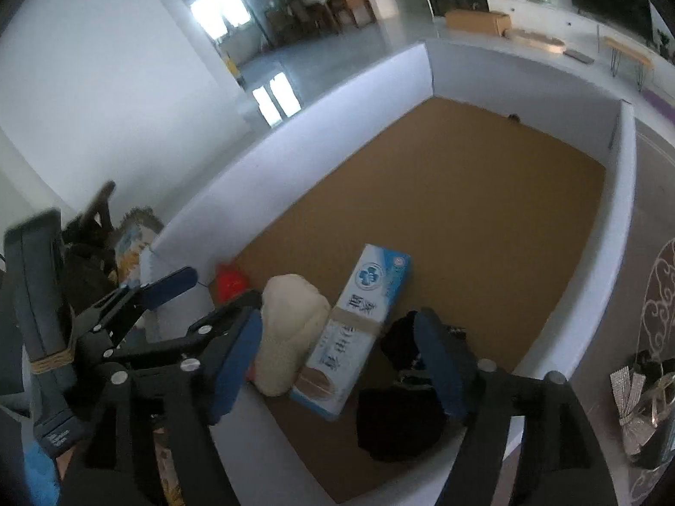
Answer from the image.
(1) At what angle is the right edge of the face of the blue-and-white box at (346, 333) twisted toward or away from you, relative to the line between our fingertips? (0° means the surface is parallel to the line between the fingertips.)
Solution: 21 degrees toward
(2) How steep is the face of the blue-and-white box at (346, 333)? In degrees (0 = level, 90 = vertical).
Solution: 6 degrees
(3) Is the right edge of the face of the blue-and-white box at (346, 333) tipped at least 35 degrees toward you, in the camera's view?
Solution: nope
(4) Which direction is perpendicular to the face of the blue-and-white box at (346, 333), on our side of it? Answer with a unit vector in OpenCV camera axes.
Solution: x=-0.34, y=-0.40, z=-0.85
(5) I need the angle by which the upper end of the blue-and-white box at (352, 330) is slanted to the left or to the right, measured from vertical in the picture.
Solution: 26 degrees right
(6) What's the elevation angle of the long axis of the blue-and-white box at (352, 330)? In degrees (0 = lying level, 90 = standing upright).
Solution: 5 degrees
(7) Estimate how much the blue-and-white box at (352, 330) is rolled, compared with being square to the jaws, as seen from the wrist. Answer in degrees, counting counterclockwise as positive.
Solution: -30
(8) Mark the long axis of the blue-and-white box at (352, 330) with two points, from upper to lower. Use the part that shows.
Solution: (390, 247) and (310, 410)
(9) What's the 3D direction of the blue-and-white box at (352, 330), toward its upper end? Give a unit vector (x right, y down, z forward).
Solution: x=0.44, y=-0.87, z=0.23
